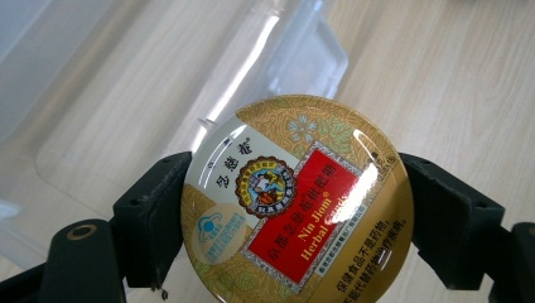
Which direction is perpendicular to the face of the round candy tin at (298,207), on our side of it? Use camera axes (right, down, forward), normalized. [-0.02, -0.07, -1.00]
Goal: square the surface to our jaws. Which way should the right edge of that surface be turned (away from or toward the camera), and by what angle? Turn it away from the camera by 1 degree.
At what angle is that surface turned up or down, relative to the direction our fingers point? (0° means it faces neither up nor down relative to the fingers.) Up by 21 degrees.
